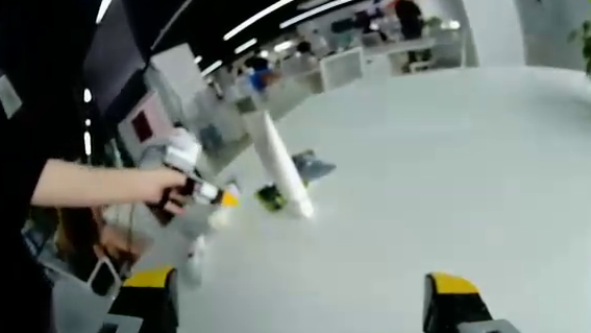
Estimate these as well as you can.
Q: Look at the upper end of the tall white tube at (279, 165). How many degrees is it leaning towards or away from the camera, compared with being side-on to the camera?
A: towards the camera by 23°
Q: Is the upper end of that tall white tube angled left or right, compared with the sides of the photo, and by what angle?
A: left by 29°
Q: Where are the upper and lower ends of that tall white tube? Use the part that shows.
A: (251, 112) and (308, 218)
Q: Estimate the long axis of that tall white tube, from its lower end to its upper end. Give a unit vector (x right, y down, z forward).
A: [-0.42, -0.82, -0.40]
